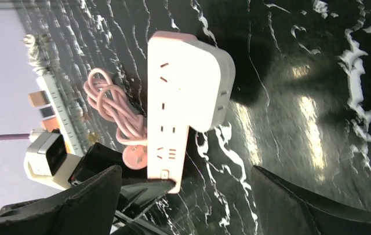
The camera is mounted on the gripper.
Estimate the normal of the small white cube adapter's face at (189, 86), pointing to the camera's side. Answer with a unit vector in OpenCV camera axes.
(-0.77, 0.27, -0.58)

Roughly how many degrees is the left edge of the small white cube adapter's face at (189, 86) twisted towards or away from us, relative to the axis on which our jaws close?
Away by 50 degrees

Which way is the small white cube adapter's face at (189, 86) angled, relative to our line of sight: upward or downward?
Down

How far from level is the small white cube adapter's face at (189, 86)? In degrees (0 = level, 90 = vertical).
4 degrees

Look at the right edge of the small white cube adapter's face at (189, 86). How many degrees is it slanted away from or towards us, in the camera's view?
Towards by 51 degrees

